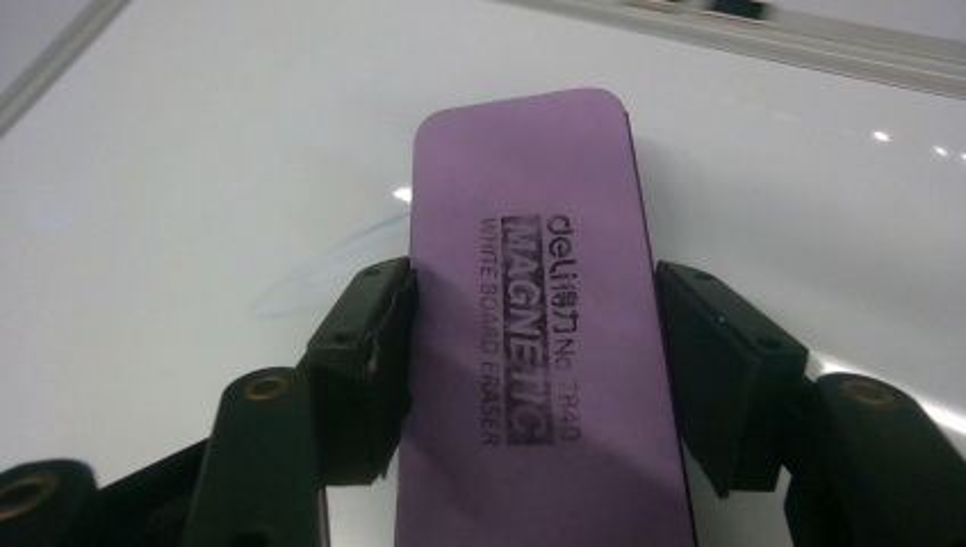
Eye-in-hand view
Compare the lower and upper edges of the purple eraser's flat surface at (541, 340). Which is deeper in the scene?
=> The upper edge.
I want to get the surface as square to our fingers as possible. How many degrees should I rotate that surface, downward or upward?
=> Turn it 38 deg downward.
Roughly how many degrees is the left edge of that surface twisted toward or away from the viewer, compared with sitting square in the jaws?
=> 10 deg away from the viewer.
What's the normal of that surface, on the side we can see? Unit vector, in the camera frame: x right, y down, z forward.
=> [-0.17, -0.33, -0.93]
